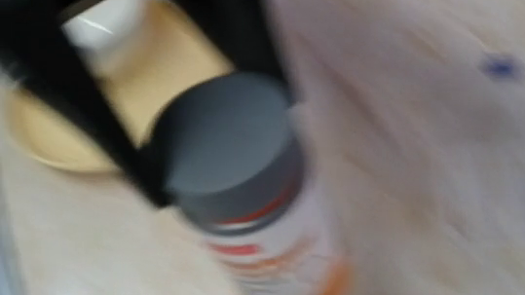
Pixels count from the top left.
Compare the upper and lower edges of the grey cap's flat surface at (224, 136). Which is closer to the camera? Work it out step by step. Normal (right, down, forward): [-0.18, -0.62, -0.76]
Result: lower
